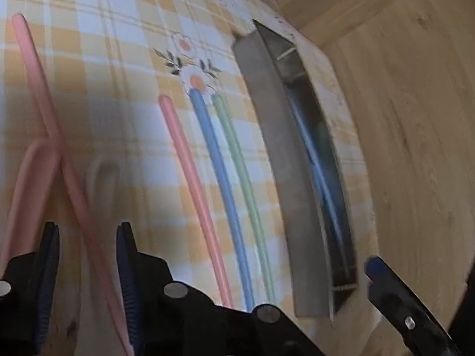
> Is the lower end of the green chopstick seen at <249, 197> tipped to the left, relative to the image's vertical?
No
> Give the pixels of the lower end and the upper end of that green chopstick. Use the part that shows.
<272, 304> and <215, 93>
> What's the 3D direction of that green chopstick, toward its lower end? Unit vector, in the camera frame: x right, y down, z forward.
[0.30, 0.95, -0.03]
